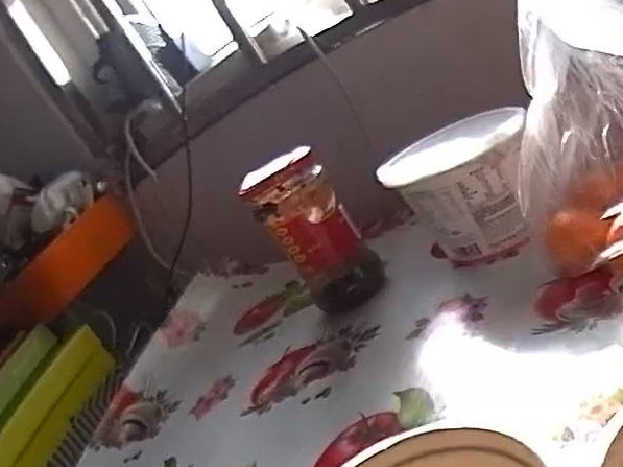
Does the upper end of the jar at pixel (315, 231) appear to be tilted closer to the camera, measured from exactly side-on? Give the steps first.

Ends: upper (266, 160); lower (364, 302)
Axis, lower to upper (right, down, forward): x=-0.56, y=-0.80, z=-0.24
Result: Yes

